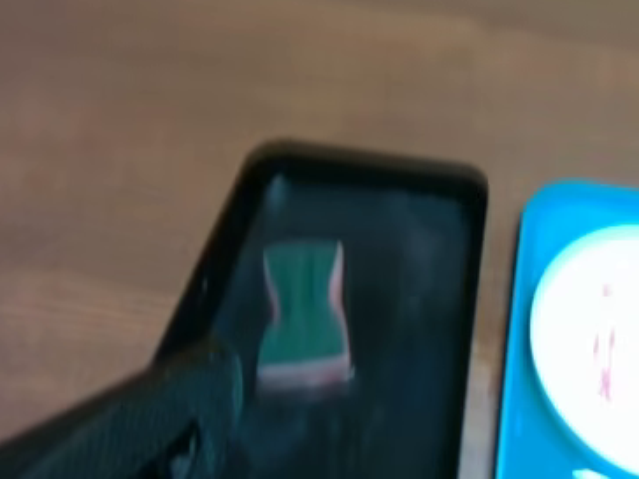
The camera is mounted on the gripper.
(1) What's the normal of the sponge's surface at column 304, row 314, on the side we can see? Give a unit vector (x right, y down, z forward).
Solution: (-0.13, -0.51, -0.85)
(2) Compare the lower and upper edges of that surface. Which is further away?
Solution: upper
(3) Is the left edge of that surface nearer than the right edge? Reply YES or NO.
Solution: NO
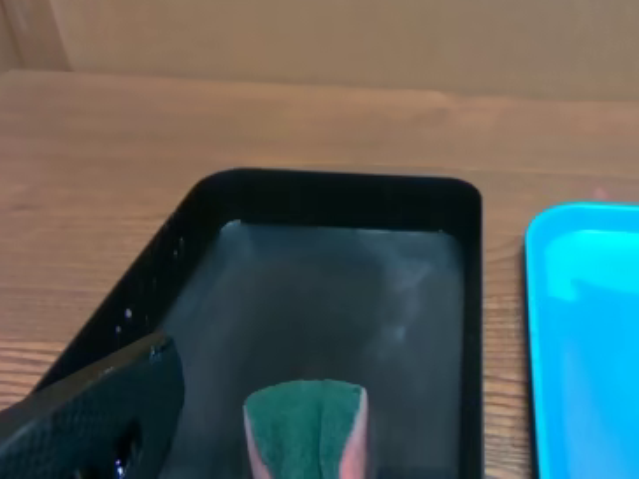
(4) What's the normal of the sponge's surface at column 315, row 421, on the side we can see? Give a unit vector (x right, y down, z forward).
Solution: (-0.03, -0.63, -0.78)
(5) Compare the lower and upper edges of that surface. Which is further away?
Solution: upper
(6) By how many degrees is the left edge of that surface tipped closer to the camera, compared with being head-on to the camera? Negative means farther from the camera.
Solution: -3
